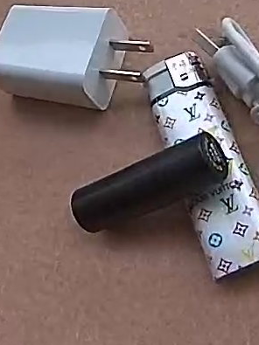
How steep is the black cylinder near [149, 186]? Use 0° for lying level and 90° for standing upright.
15 deg
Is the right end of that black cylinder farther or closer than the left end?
closer
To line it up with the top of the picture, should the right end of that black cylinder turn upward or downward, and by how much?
turn it 23 deg down
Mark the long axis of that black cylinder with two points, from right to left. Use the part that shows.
[224, 153] and [72, 217]
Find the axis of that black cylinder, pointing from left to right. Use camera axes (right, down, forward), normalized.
(0.81, -0.36, -0.46)
